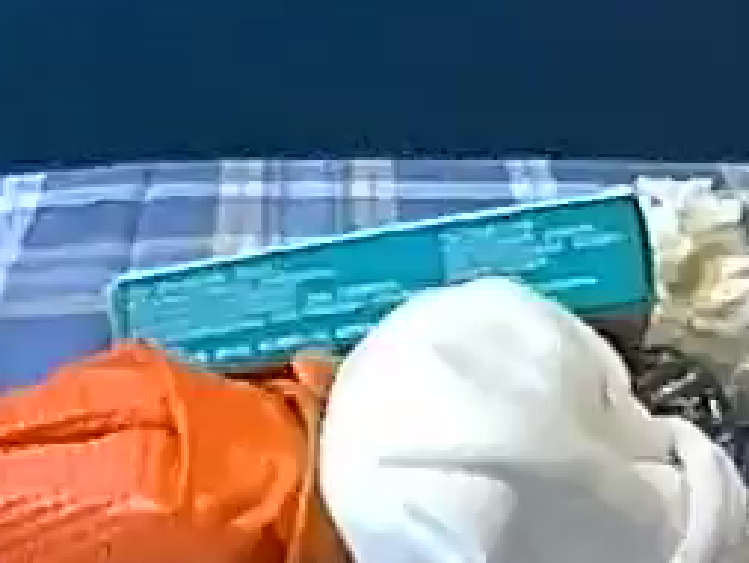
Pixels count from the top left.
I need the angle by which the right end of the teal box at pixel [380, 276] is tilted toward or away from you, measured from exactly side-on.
Toward me by 4°.
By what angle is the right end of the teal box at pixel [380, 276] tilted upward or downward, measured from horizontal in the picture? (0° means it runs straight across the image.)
Upward by 13°.
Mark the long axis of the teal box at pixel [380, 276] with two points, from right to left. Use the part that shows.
[645, 219] and [117, 338]
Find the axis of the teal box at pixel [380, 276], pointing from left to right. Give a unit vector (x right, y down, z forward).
x=0.97, y=-0.22, z=-0.07
